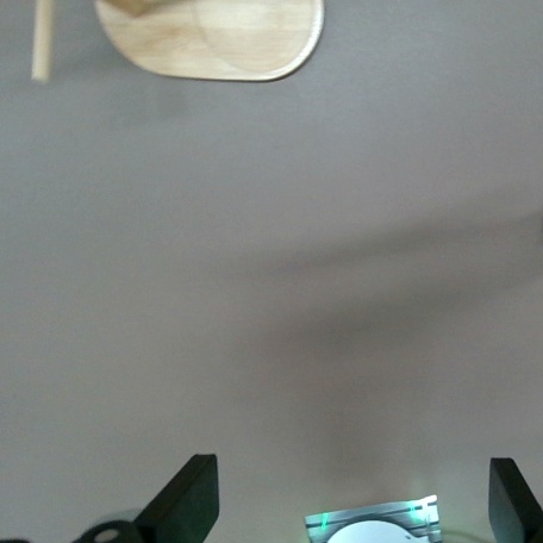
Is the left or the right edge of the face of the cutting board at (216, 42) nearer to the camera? Right
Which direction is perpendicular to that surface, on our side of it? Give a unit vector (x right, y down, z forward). x=-0.19, y=0.29, z=-0.94
